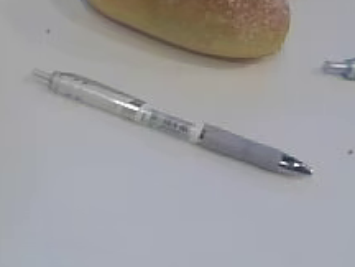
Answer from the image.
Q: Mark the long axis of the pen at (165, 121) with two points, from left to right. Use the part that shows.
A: (34, 71) and (310, 175)
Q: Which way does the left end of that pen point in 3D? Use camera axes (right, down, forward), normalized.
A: (-0.93, -0.37, 0.01)
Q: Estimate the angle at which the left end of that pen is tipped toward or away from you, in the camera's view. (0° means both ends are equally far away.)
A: 2 degrees away
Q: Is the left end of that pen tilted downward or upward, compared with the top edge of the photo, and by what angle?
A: 21 degrees up
